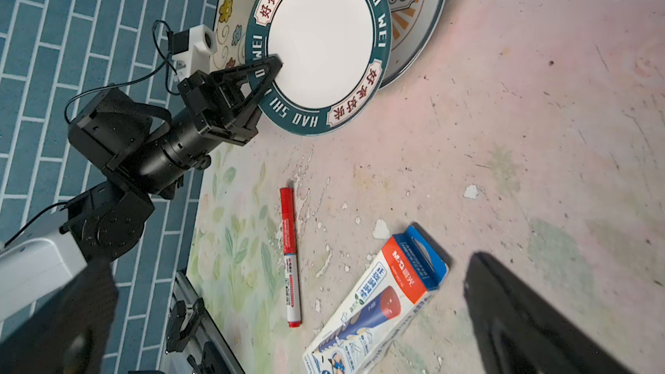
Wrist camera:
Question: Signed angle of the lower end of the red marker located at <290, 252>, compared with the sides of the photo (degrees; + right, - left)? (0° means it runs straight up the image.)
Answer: 3

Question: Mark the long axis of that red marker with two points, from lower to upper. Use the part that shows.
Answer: <294, 327> and <286, 187>

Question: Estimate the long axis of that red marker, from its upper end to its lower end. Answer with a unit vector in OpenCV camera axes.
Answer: [0.10, 0.98, -0.16]

